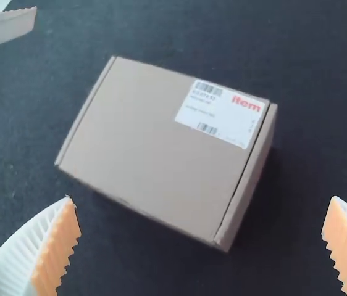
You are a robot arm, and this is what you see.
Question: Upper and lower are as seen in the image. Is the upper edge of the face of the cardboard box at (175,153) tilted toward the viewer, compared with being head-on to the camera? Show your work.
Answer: Normal (right, down, forward): x=-0.23, y=-0.33, z=-0.92
Result: Nope.

